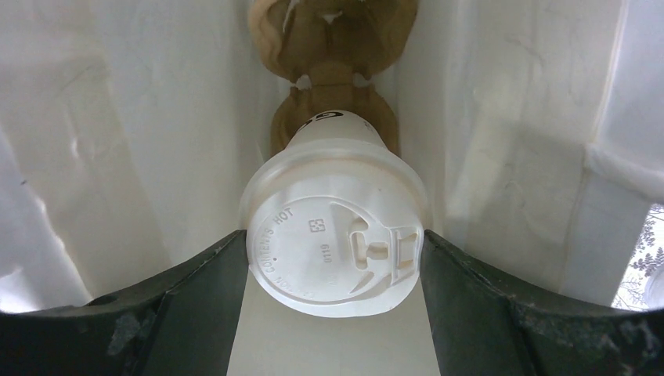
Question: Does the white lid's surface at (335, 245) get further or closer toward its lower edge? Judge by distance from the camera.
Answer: further

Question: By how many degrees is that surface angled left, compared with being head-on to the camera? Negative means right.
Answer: 2

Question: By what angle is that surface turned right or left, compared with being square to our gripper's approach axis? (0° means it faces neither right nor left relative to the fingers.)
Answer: 1° left

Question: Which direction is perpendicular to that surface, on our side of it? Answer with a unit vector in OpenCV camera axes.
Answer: x=-0.04, y=0.35, z=-0.94

